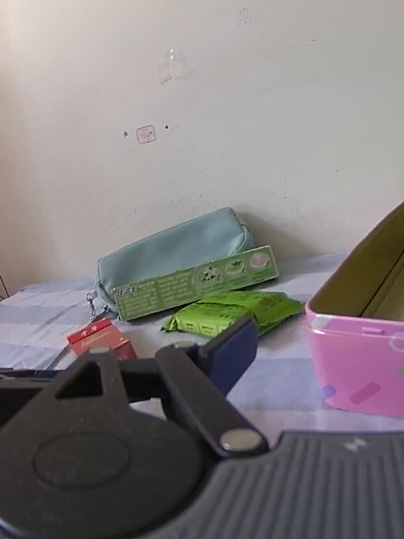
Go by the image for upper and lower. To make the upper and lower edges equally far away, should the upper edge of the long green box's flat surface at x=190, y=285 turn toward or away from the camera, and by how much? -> Turn it toward the camera by 5 degrees.
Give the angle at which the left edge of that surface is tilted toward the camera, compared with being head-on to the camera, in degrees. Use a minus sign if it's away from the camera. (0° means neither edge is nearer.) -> -4
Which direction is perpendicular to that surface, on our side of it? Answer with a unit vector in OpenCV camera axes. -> [-0.03, -0.12, -0.99]
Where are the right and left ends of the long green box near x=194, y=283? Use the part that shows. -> x=275, y=259 and x=114, y=307
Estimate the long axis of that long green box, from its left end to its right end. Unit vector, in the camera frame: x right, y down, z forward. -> [0.96, -0.28, 0.00]
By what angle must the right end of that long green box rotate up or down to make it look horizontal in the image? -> Turn it down by 17 degrees.
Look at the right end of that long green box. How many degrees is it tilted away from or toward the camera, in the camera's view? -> Toward the camera by 2 degrees.
